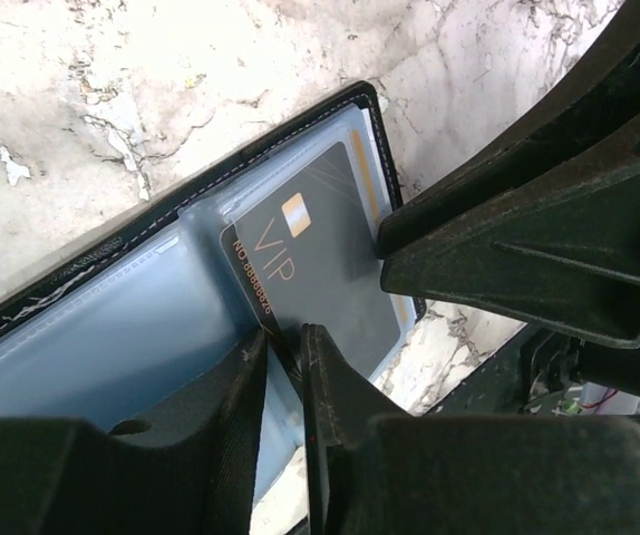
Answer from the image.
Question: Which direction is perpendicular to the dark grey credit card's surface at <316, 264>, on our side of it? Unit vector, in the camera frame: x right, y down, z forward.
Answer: (0.74, 0.15, -0.66)

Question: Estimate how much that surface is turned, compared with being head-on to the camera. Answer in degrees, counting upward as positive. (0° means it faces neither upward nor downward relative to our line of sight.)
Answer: -12

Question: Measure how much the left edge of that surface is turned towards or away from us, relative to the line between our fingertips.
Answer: Towards us by 45 degrees

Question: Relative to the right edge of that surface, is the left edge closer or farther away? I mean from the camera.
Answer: Closer

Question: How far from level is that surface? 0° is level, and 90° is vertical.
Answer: 2 degrees

